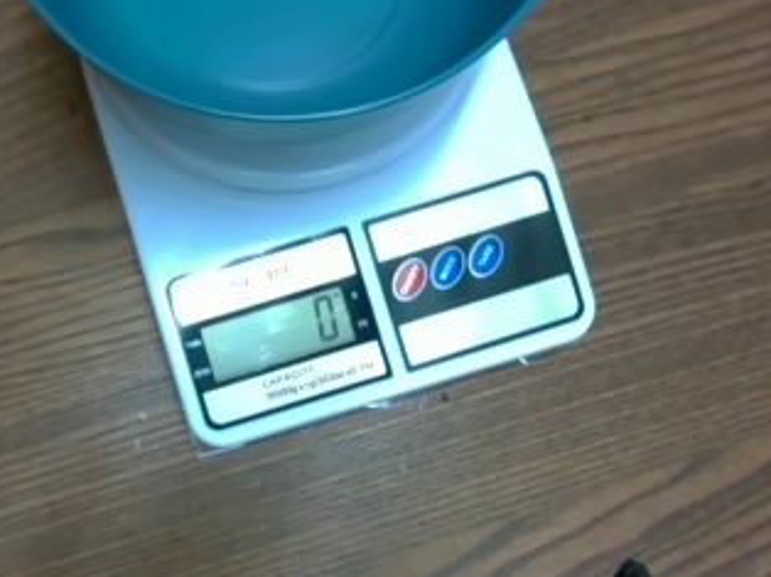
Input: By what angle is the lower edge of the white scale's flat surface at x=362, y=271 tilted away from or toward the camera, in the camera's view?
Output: 7° toward the camera
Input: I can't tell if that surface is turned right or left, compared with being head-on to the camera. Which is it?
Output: Right
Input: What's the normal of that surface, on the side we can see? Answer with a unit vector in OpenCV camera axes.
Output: x=0.20, y=-0.09, z=-0.97
